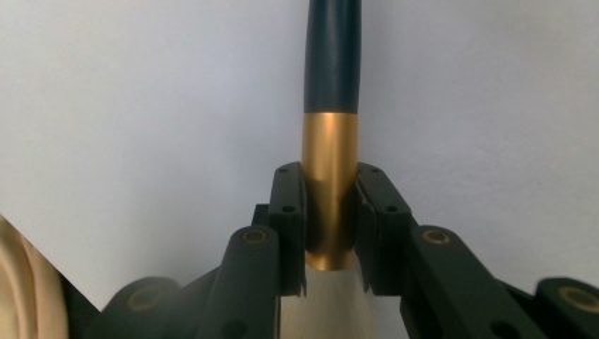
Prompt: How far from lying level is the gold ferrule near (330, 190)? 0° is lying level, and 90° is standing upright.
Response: 5 degrees

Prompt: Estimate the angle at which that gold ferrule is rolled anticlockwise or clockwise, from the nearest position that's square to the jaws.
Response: anticlockwise by 1 degree

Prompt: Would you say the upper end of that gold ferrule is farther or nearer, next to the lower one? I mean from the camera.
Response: nearer

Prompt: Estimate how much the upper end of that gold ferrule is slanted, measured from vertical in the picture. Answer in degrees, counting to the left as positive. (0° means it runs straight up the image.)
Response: 0

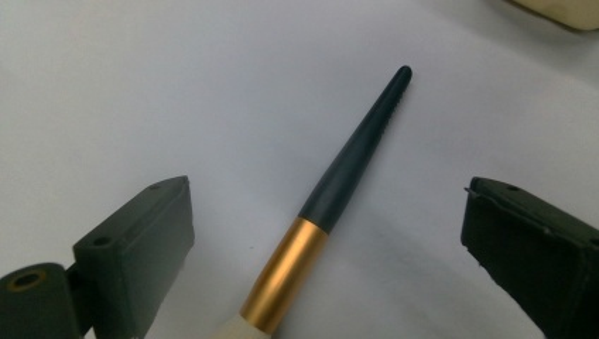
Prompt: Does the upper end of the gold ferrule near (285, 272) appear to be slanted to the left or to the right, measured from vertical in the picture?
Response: right

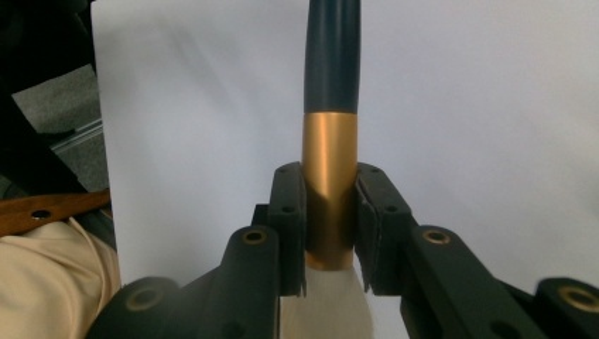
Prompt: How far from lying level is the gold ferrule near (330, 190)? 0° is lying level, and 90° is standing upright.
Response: 49 degrees

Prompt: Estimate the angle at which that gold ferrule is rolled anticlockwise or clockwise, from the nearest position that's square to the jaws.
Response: anticlockwise by 3 degrees

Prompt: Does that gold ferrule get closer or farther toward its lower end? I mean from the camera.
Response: farther

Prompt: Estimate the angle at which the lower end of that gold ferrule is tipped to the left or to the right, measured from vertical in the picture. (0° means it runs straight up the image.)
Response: right by 1 degree

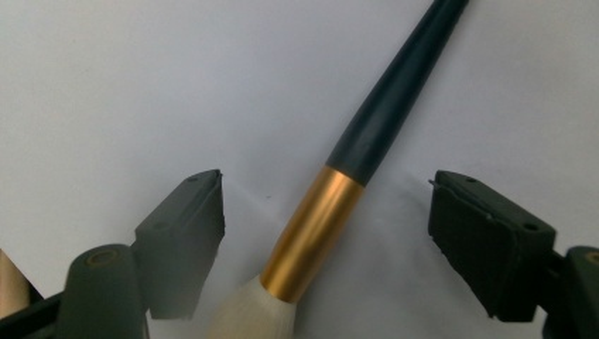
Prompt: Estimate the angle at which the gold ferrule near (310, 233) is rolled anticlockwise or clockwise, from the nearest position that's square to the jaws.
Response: clockwise by 32 degrees

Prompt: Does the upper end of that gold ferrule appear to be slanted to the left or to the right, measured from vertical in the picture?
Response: right

